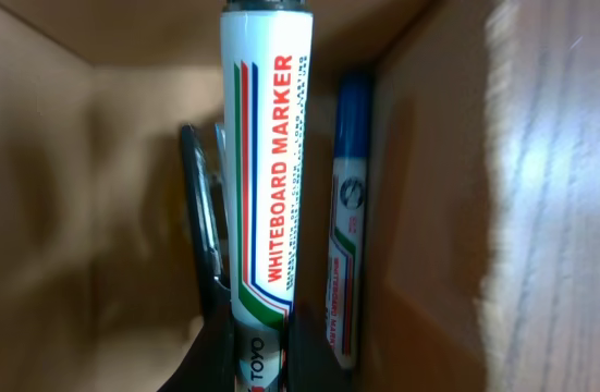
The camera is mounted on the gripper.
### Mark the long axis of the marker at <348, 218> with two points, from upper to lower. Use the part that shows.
<356, 74> and <338, 368>

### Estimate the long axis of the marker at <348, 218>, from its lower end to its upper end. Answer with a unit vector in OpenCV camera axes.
[0.05, -1.00, -0.08]

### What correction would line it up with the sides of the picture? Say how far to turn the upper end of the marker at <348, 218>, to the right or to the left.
turn it 4° left

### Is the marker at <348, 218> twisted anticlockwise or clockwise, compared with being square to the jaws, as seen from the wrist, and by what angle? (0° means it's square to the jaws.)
2° clockwise

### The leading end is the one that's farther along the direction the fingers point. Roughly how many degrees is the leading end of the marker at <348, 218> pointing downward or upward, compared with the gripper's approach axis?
69° up

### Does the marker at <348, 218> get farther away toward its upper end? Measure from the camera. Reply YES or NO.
NO

